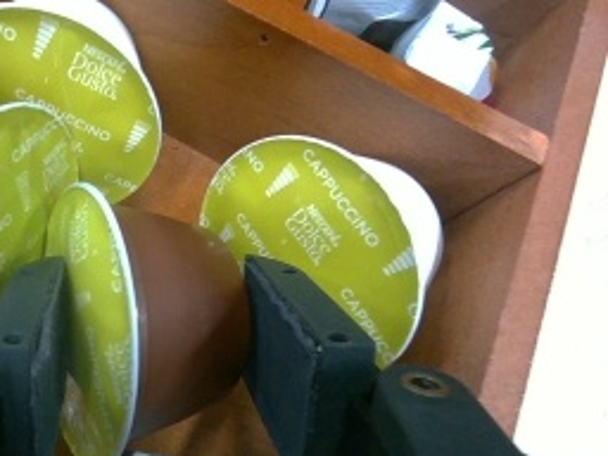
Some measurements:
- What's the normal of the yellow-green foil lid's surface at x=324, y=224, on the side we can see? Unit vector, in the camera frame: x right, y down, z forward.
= (-0.54, 0.20, -0.82)
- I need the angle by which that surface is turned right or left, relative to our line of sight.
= Left by 31 deg
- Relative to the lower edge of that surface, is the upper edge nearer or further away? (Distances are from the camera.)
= Nearer
